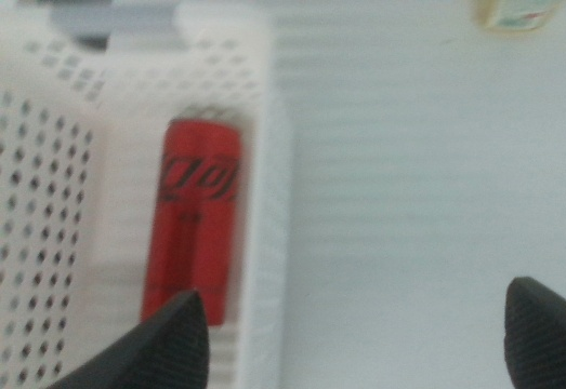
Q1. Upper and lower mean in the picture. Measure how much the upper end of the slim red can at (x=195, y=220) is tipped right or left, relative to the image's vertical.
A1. 7 degrees right.

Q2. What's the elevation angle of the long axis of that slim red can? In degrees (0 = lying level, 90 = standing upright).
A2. 3 degrees.

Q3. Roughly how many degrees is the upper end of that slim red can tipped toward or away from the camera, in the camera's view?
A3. 5 degrees away from the camera.

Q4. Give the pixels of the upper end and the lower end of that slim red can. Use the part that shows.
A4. (x=207, y=118) and (x=181, y=325)

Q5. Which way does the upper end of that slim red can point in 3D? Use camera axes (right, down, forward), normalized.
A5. (0.09, -0.98, 0.15)

